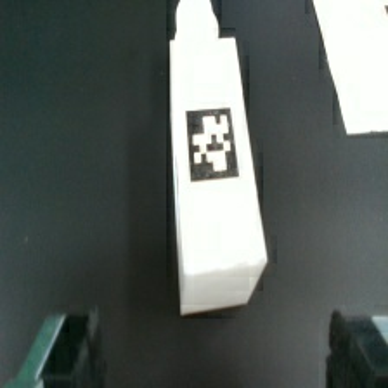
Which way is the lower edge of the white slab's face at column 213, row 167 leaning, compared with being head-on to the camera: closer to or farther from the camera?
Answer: closer
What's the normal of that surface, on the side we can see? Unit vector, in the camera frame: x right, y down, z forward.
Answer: [0.05, -0.48, -0.87]
